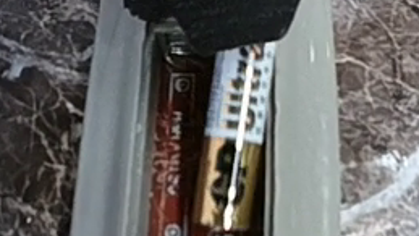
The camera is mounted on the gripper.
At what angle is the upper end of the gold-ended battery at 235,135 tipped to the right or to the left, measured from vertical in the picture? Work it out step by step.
Ends: upper 247,40; lower 221,229
Result: right by 8°
